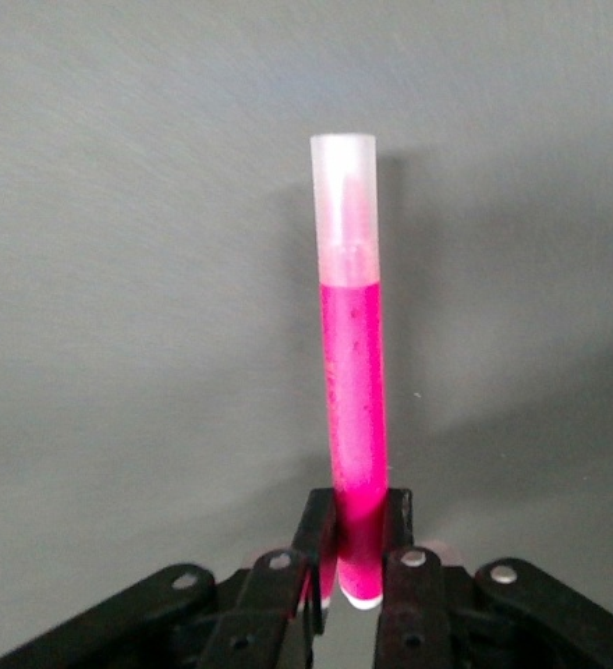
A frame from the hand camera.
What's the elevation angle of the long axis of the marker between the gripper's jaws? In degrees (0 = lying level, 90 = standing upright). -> 2 degrees.
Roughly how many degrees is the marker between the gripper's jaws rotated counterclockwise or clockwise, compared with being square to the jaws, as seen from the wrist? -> 0 degrees.
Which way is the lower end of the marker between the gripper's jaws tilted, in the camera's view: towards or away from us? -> Away.
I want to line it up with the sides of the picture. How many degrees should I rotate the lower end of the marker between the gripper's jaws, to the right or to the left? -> Turn it left by 3 degrees.
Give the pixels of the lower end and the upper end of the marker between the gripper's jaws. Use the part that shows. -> (x=365, y=608) and (x=343, y=134)
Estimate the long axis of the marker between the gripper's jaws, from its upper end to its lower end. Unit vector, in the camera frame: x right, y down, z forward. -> (0.07, 0.97, 0.24)
